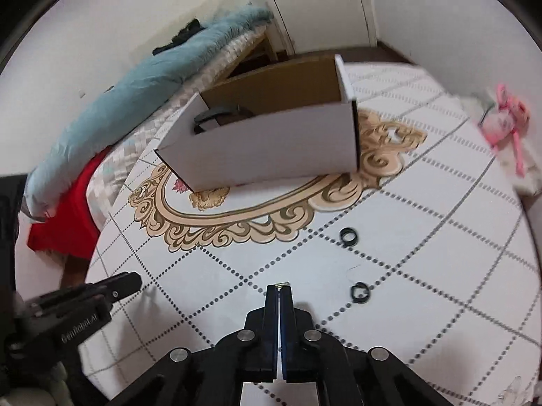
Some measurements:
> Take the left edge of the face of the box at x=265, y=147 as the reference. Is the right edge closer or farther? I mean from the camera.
Closer
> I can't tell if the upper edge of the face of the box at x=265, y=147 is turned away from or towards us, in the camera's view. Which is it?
Towards
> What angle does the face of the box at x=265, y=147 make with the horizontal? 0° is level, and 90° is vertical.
90°
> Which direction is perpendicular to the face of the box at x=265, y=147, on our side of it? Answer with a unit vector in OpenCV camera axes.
[-0.12, 0.82, -0.56]
